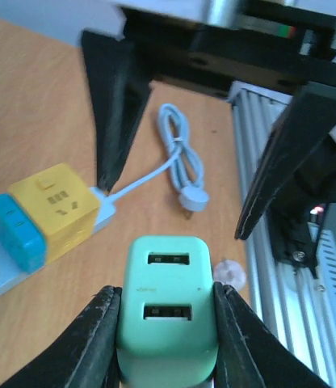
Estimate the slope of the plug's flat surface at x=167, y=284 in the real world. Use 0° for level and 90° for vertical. 22°
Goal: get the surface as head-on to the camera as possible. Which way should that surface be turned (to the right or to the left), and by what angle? Turn it 2° to the left
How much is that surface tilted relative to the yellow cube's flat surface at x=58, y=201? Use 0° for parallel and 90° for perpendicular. 22°
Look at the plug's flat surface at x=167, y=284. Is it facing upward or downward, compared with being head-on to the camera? Upward
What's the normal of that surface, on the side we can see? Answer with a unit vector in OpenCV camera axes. x=0.03, y=-0.77, z=-0.64
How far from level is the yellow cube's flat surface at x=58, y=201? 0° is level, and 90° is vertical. 1°
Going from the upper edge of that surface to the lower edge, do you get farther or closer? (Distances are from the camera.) Closer
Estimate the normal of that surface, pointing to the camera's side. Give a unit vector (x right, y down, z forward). x=0.36, y=-0.58, z=-0.73
